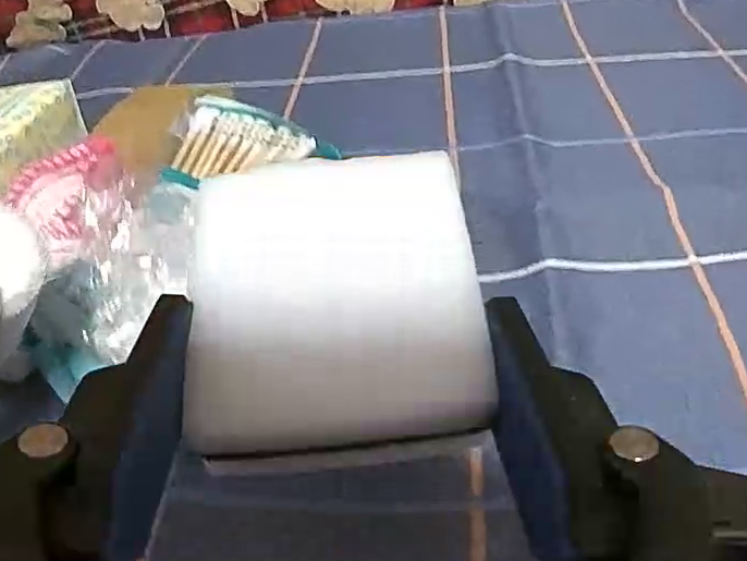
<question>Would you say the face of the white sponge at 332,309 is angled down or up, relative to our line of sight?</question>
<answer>up</answer>
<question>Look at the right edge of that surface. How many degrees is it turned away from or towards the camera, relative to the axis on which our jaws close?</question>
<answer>towards by 7 deg</answer>
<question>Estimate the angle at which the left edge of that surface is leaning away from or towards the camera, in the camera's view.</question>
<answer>away by 8 deg</answer>
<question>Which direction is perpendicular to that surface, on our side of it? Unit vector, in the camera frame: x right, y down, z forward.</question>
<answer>x=-0.07, y=-0.46, z=-0.88</answer>
